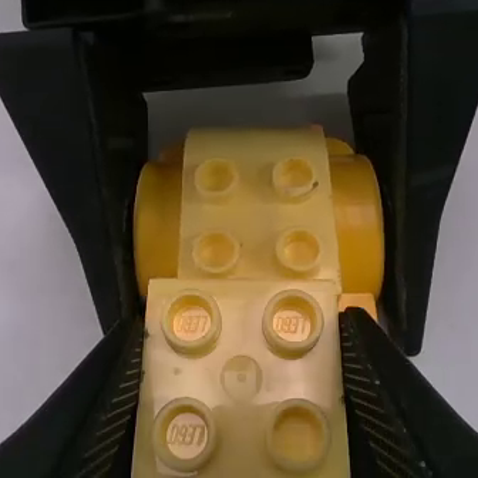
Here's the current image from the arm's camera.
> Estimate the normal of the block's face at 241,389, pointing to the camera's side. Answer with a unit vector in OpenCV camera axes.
(-0.03, -0.30, -0.95)
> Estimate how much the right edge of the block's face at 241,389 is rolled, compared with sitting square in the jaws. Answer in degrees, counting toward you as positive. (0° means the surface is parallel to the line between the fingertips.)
1
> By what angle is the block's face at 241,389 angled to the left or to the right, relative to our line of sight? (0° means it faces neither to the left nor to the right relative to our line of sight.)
To the left by 1°
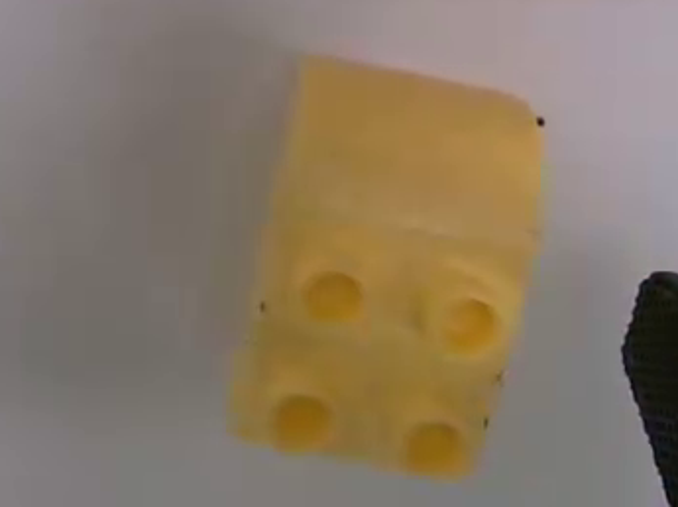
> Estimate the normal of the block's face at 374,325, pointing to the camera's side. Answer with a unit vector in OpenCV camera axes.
(0.07, 0.45, -0.89)
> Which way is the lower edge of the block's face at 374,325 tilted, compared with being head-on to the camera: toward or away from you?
Away from me
